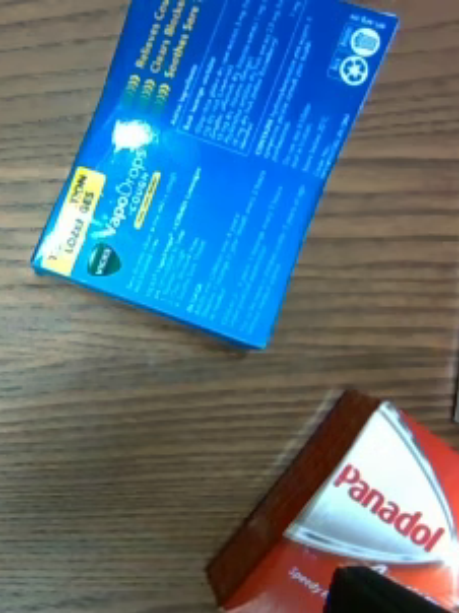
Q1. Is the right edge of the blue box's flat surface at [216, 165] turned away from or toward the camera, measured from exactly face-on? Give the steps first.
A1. Normal (right, down, forward): [0.23, -0.02, -0.97]
Result: Away.

